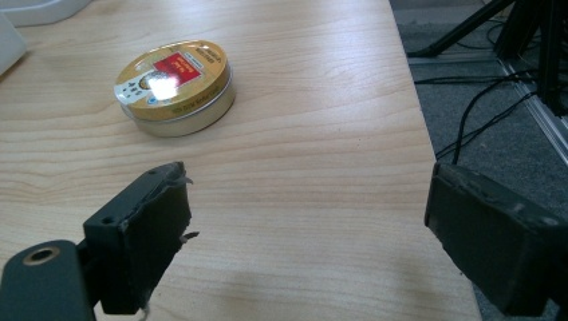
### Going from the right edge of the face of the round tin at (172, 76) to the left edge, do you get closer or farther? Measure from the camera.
farther

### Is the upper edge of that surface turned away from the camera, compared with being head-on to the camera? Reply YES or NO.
YES

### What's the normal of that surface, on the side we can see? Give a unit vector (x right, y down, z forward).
x=-0.12, y=-0.62, z=-0.77

